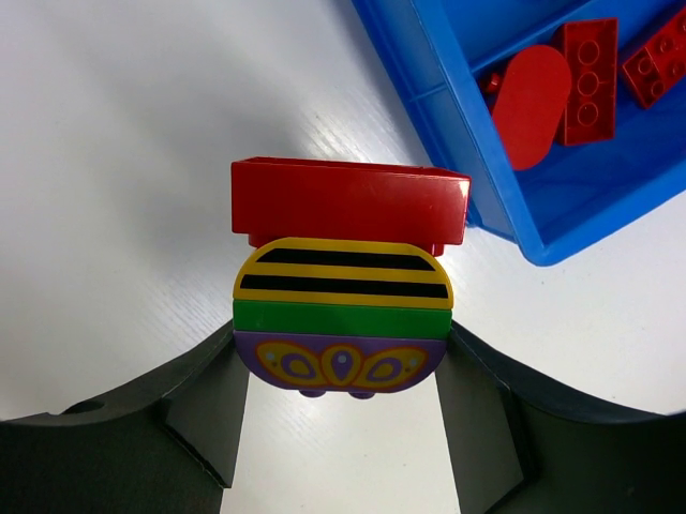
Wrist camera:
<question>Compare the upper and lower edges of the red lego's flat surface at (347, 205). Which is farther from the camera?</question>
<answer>the lower edge</answer>
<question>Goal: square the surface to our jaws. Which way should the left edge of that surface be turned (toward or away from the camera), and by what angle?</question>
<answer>turn it 1° away from the camera</answer>
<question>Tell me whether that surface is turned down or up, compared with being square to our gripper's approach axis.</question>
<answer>up</answer>
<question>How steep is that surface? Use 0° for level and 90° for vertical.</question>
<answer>8°</answer>
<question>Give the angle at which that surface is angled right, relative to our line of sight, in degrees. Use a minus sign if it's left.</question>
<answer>1</answer>
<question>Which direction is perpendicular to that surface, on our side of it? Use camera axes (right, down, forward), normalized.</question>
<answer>(0.01, 0.29, -0.96)</answer>
